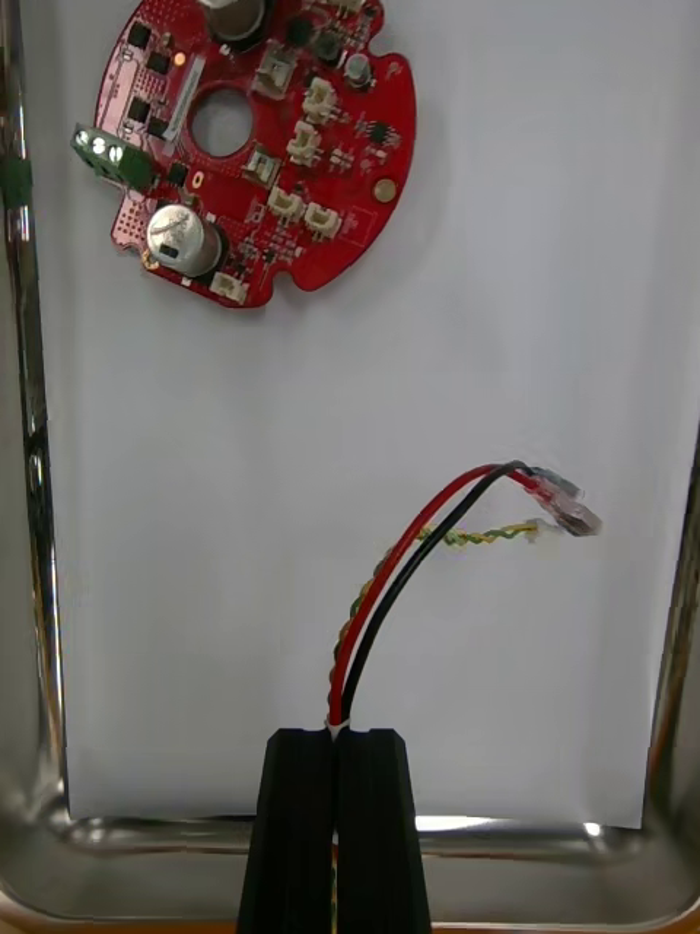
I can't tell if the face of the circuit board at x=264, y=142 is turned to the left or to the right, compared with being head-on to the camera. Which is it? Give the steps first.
Normal (right, down, forward): [-0.11, 0.15, -0.98]
Result: left
